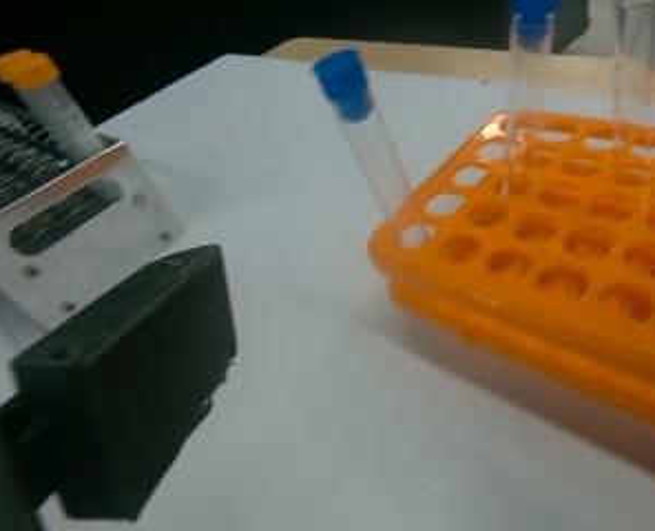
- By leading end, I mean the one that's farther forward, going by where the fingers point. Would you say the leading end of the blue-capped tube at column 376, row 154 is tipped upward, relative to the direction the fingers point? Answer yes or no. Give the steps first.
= Ends: lower column 416, row 246; upper column 332, row 54
Axis, upper to lower (right, down, forward): [0.41, 0.62, 0.67]
Fingers: [0.19, -0.31, 0.93]
Result: no
